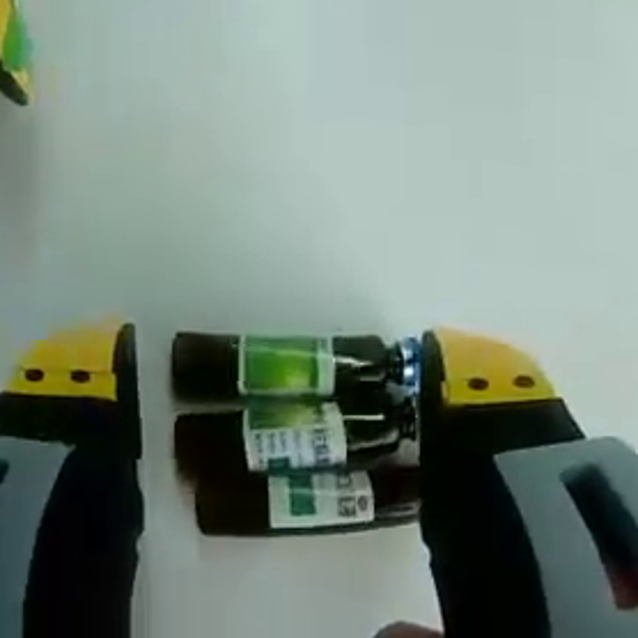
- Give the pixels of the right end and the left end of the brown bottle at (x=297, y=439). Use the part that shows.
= (x=417, y=423) and (x=176, y=442)
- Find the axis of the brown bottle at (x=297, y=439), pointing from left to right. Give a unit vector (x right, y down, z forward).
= x=0.99, y=-0.09, z=0.07
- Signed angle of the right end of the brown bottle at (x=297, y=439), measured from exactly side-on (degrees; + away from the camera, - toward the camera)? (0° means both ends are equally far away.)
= 1
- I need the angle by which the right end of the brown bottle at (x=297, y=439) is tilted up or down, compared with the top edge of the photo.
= 4° up
